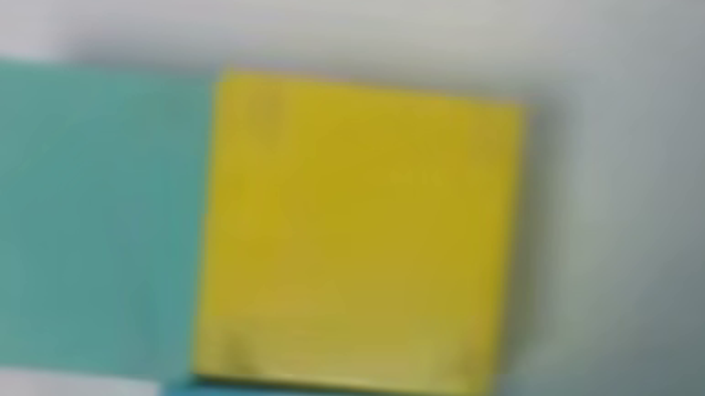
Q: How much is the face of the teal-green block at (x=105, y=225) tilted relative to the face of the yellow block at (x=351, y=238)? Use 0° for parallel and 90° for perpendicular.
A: 3 deg
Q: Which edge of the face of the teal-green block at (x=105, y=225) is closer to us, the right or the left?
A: right
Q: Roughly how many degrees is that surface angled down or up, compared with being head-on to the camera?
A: up by 7 deg
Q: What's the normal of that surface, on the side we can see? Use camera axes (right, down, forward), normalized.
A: [-0.17, -0.14, -0.97]
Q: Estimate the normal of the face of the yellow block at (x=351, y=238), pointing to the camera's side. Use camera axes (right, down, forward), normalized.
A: [-0.13, -0.12, -0.98]
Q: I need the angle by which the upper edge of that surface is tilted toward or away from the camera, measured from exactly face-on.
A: away by 5 deg
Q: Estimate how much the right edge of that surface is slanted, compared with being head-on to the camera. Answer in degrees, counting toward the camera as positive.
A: 8
